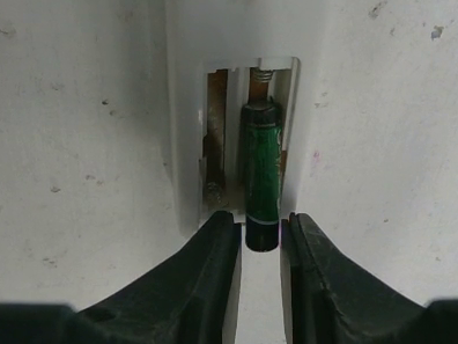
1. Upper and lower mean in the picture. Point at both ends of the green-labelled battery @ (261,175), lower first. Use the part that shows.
(261,250) and (261,100)
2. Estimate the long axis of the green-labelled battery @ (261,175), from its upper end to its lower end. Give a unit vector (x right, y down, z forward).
(0.03, 0.92, 0.39)
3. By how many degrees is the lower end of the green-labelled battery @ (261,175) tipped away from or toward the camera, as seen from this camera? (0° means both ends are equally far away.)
away from the camera by 24 deg
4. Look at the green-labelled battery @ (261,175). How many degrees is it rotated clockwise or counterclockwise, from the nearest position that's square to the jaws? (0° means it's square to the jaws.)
0 deg
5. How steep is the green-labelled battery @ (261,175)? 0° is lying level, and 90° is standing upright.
19 deg
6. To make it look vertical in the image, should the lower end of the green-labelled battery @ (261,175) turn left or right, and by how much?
0 deg
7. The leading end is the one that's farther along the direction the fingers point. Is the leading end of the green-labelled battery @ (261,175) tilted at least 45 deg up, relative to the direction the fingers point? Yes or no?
yes
